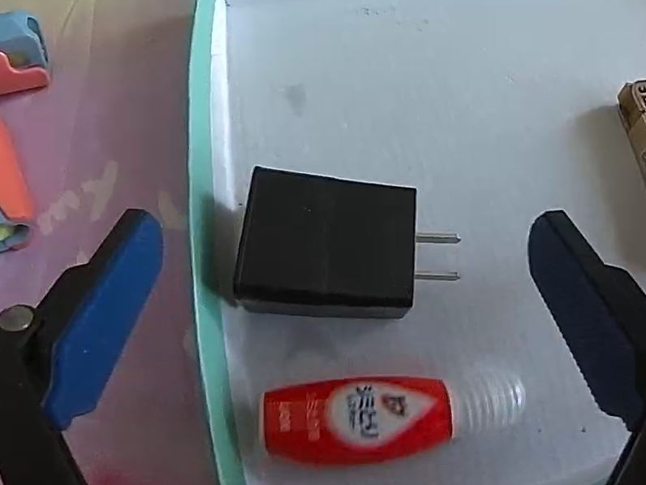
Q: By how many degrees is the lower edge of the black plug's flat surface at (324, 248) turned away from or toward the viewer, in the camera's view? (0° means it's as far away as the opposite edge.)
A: toward by 14°
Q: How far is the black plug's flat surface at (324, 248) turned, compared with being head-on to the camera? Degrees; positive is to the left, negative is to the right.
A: -1
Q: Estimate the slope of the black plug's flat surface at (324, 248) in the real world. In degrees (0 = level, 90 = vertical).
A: 6°
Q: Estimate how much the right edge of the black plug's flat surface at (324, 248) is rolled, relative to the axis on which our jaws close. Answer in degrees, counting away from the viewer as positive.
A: 2
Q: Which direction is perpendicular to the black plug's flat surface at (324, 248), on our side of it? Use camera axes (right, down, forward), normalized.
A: x=0.01, y=-0.25, z=-0.97
